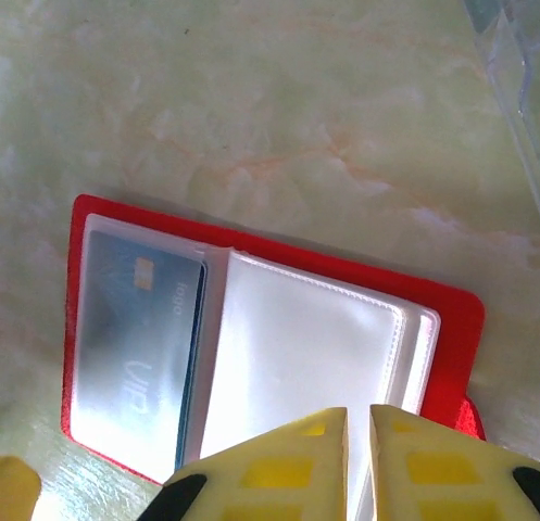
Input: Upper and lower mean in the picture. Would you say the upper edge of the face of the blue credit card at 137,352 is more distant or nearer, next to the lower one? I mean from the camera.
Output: nearer
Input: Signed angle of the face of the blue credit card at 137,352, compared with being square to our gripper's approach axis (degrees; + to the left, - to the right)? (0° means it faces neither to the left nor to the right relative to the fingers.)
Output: 22
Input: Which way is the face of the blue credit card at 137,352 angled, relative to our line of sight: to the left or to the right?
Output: left
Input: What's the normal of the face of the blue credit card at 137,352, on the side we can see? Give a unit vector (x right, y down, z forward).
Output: [-0.53, 0.09, -0.84]
